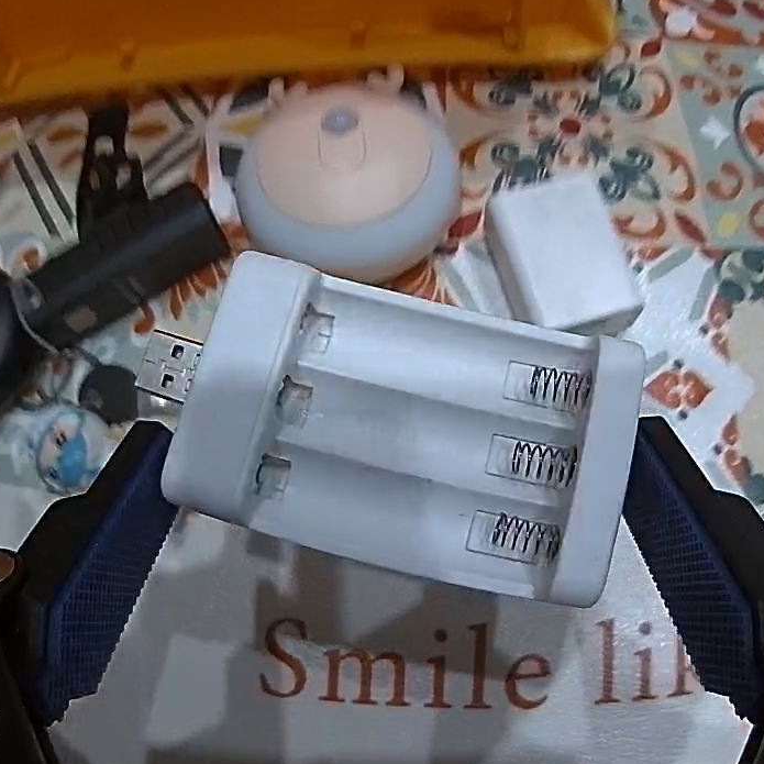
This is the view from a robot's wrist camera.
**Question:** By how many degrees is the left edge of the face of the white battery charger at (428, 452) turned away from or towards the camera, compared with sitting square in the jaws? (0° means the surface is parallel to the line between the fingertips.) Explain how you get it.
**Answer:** Normal (right, down, forward): (-0.03, -0.20, -0.98)
Line between the fingertips: (1.00, 0.00, -0.02)
Result: away by 1°

